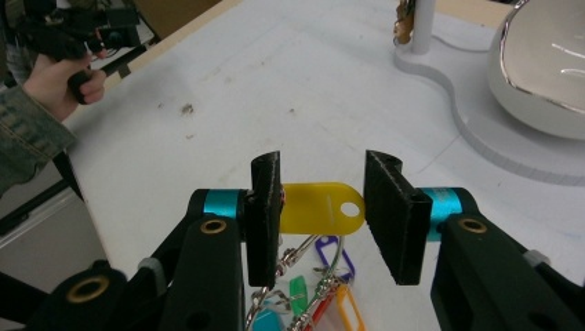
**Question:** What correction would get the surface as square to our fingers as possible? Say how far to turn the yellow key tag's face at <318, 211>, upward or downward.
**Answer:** turn it 7° downward

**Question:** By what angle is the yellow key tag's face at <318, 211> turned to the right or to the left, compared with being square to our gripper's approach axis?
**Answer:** 7° to the left

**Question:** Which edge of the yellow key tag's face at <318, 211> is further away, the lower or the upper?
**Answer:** the lower edge

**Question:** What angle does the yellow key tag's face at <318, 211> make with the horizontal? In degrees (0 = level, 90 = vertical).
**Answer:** 45°

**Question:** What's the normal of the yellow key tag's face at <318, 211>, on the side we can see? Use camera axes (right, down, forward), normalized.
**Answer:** [-0.12, 0.18, -0.98]

